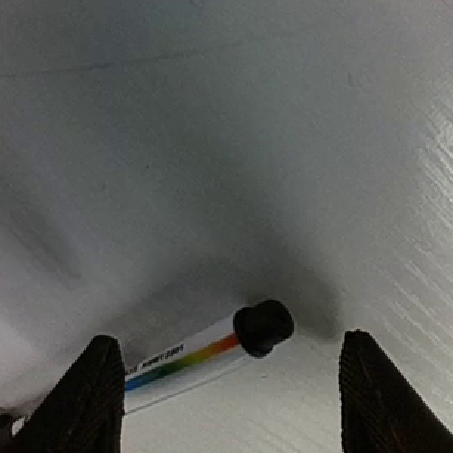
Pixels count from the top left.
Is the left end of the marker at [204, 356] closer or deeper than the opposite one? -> Deeper
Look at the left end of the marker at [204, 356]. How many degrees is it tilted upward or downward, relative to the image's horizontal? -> Downward by 26 degrees
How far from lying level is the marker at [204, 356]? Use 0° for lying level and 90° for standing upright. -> 2 degrees
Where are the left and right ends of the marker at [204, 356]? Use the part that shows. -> [117, 396] and [289, 313]
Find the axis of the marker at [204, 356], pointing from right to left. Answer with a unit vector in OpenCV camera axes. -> (-0.71, 0.50, 0.50)
